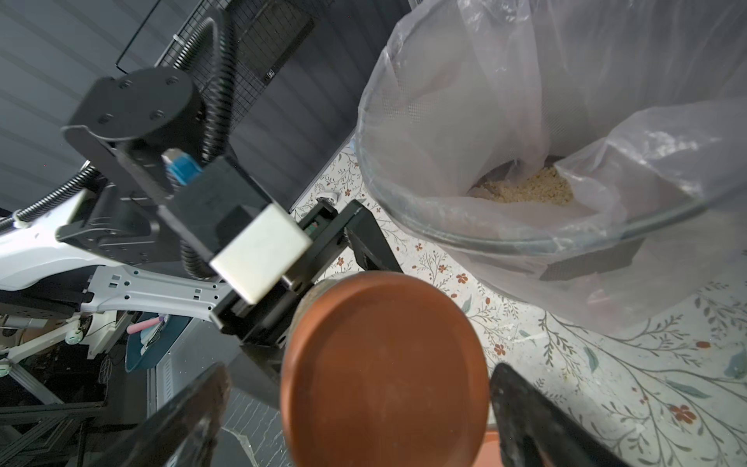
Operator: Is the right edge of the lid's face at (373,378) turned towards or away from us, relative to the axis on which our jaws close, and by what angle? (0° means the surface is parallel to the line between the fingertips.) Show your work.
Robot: Normal (right, down, forward): (0.24, -0.01, -0.97)
Line between the fingertips: (1.00, 0.01, 0.04)
Result: 12° away from us
